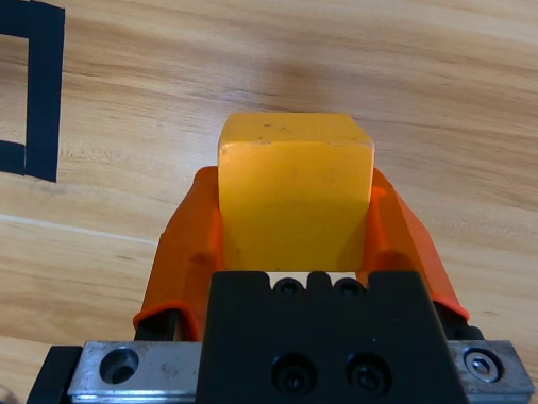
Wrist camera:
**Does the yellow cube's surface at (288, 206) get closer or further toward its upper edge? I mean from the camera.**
closer

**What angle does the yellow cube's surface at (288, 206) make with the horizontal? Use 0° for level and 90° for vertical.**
8°

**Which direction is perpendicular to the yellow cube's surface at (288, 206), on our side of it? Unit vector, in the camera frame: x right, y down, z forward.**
x=0.02, y=0.46, z=-0.89

